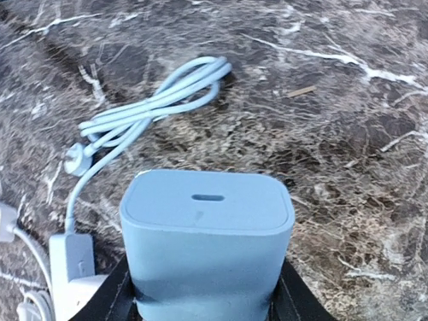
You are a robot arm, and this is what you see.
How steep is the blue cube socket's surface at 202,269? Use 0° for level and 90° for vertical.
40°.
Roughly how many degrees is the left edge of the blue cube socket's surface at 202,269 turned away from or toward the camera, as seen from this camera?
4° away from the camera.
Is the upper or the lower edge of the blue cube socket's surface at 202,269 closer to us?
The upper edge.
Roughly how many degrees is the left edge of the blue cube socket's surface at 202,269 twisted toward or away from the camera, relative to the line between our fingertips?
2° away from the camera.
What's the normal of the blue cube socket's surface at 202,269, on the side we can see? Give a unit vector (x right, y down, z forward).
x=-0.01, y=0.45, z=-0.89
